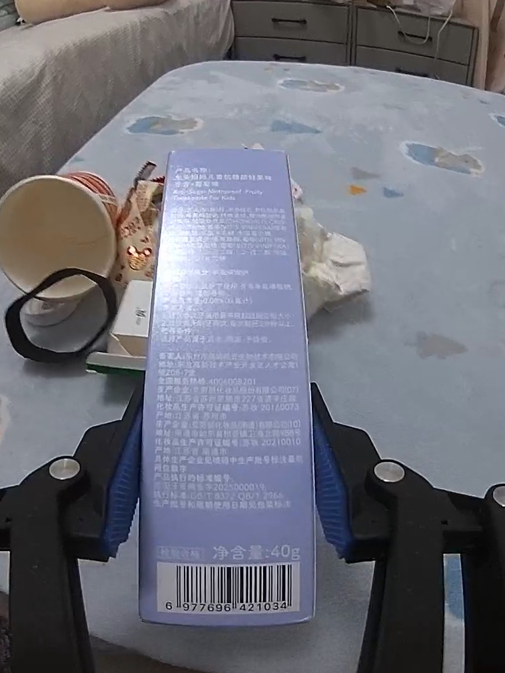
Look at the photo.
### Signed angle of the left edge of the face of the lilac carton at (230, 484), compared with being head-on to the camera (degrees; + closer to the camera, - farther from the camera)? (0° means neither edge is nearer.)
1

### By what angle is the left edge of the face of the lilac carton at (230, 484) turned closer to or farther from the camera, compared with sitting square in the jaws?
0°

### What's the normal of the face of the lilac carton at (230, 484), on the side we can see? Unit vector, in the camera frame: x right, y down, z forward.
x=0.06, y=-0.45, z=-0.89

